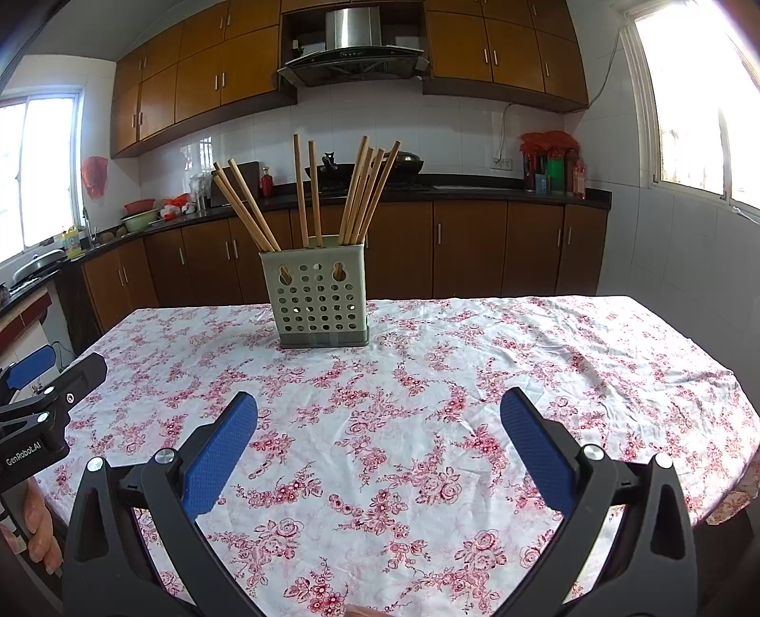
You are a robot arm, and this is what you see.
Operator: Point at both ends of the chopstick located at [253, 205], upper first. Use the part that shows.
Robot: [230, 158] and [278, 251]
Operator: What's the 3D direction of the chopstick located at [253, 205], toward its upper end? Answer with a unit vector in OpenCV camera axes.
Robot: (-0.28, -0.70, -0.66)
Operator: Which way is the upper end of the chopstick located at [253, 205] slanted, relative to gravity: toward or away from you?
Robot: Toward
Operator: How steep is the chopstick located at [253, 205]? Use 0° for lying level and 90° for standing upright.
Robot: 67 degrees
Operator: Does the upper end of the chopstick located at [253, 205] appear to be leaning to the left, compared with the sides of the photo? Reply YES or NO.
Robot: YES
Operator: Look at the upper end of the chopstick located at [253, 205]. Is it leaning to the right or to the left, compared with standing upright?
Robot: Left
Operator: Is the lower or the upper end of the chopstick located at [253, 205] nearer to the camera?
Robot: Upper
